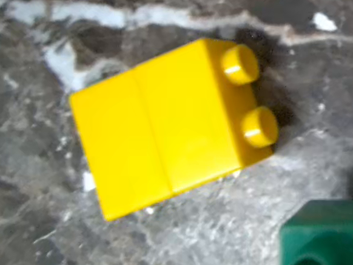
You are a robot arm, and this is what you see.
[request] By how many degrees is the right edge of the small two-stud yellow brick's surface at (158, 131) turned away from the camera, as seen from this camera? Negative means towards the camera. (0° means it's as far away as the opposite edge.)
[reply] -40
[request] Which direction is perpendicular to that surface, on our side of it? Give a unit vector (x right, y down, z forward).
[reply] x=-0.62, y=0.11, z=-0.78
